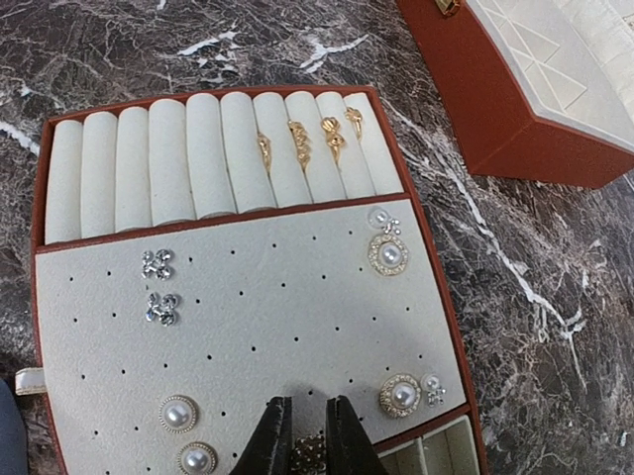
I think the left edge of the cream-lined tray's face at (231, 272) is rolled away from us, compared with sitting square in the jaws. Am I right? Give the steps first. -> Normal (right, down, forward): x=0.23, y=-0.35, z=-0.91
Line between the fingertips: x=1.00, y=-0.01, z=0.02
Result: No
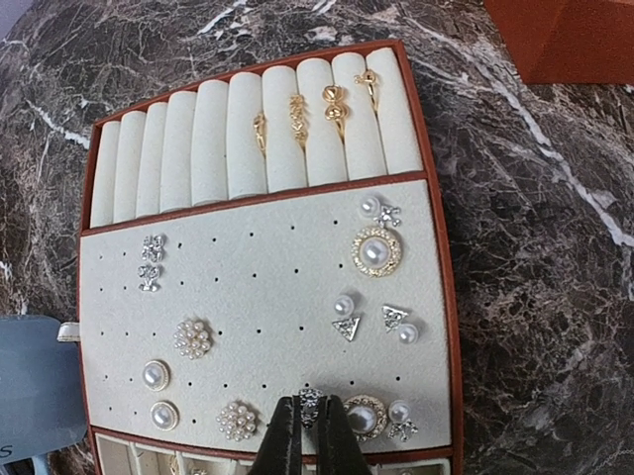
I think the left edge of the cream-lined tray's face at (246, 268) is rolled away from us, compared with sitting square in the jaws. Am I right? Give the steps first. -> Normal (right, down, forward): x=-0.19, y=-0.21, z=-0.96
Line between the fingertips: x=1.00, y=-0.01, z=0.02
Result: Yes
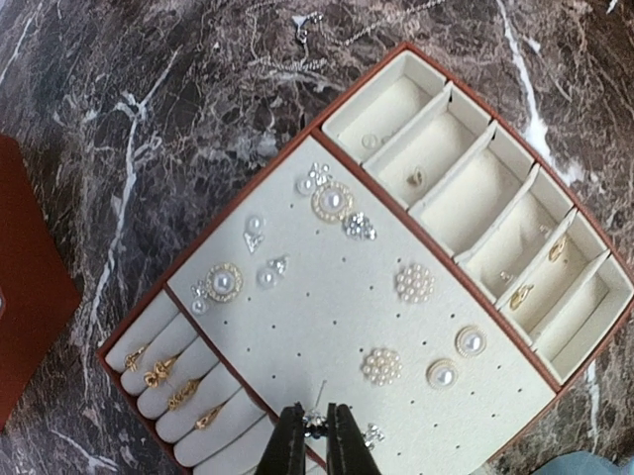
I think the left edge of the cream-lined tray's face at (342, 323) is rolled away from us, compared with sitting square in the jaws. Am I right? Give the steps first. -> Normal (right, down, forward): x=-0.17, y=-0.10, z=-0.98
Line between the fingertips: x=1.00, y=-0.02, z=0.01
Result: Yes
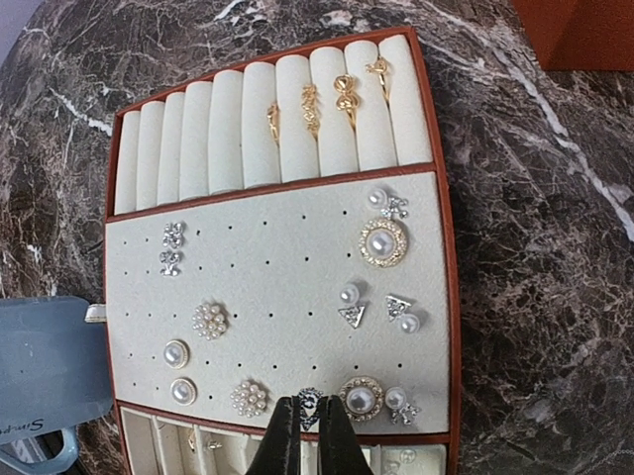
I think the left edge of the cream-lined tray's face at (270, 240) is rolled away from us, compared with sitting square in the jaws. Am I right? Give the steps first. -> Normal (right, down, forward): x=-0.28, y=-0.13, z=-0.95
Line between the fingertips: x=1.00, y=-0.01, z=0.02
Result: Yes
